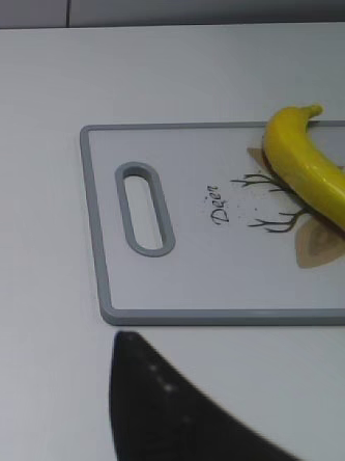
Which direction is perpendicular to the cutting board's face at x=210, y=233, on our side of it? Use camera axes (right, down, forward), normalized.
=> x=0.20, y=-0.64, z=-0.74
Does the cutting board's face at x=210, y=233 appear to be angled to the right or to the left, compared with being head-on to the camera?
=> Right
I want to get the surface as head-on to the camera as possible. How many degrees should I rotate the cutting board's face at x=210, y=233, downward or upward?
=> Turn it 41 degrees down
